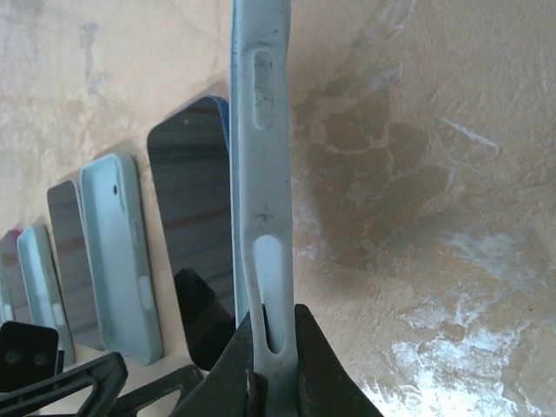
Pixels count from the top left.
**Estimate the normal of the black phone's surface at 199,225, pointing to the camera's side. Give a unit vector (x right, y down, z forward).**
[-0.63, 0.11, -0.77]

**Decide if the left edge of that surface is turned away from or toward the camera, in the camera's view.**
Away

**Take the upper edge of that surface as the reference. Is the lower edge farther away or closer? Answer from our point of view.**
Farther away

